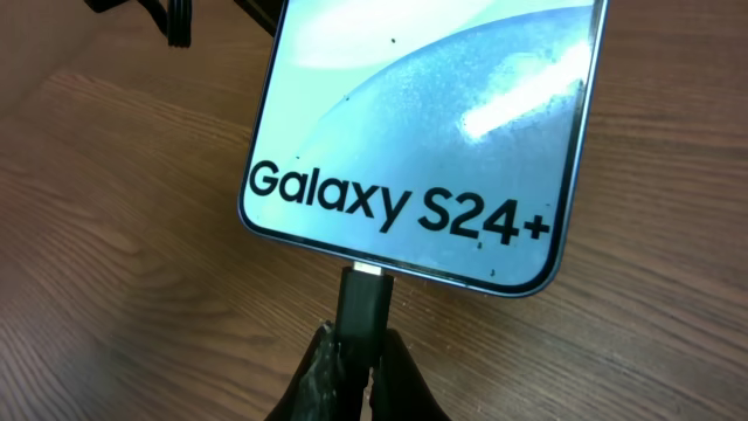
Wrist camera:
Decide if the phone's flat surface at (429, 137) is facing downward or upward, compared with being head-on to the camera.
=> up
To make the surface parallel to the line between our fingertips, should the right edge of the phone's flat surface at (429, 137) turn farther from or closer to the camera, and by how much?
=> turn it 18 deg farther from the camera
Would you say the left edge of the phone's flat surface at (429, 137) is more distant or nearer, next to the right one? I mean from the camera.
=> more distant
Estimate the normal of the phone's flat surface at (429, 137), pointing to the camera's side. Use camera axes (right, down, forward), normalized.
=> (-0.31, -0.13, -0.94)
